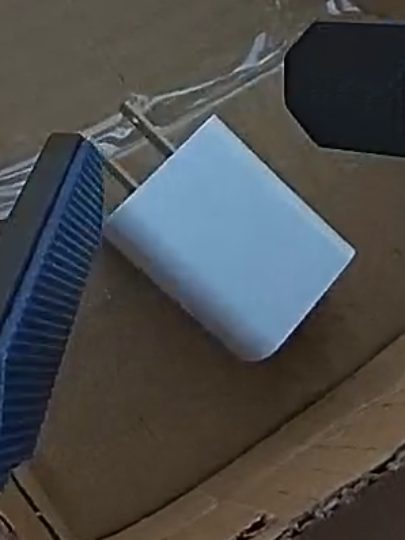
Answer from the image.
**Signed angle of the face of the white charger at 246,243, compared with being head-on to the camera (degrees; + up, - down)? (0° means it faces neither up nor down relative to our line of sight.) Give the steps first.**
Normal (right, down, forward): x=0.27, y=-0.15, z=-0.95
Result: 11

